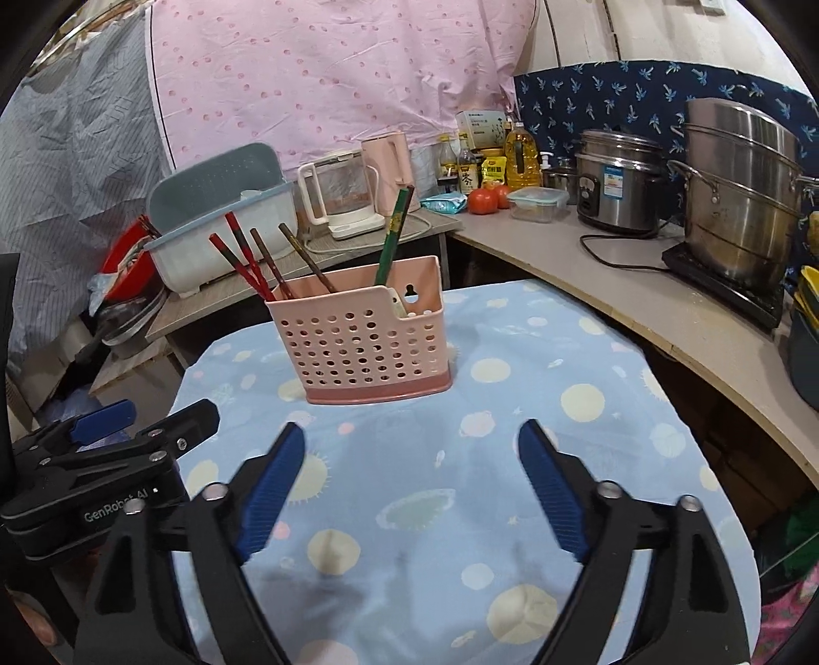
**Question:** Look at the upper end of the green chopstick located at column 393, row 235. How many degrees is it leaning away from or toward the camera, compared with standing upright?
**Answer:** 11° toward the camera

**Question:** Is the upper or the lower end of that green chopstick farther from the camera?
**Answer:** the lower end

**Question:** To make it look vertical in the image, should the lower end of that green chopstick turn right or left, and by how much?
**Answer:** turn it 16° right

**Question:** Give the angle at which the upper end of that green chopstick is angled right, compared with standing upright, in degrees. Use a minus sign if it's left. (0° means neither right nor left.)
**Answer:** 24

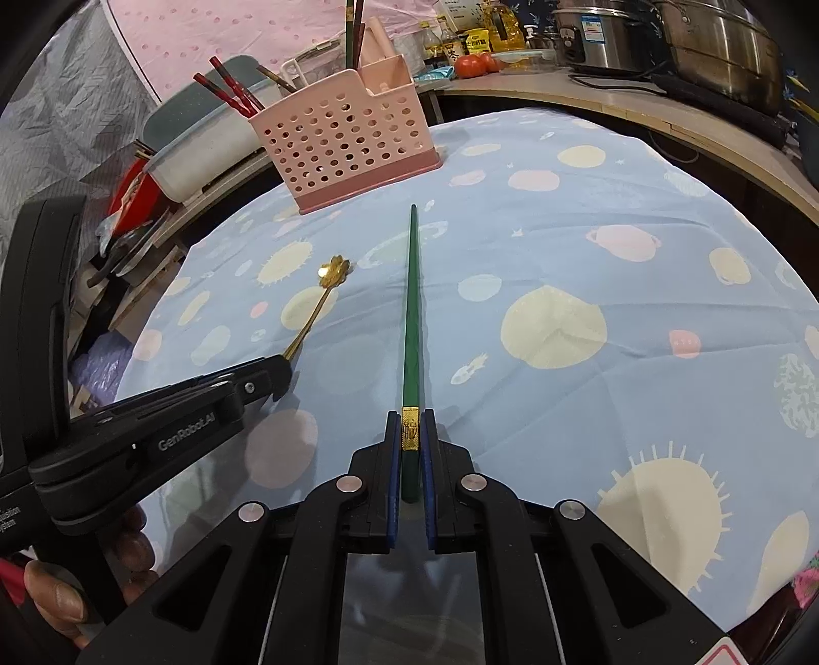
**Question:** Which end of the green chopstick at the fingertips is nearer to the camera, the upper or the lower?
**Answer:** the lower end

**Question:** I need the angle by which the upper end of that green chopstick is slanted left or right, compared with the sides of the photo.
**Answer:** 1° right

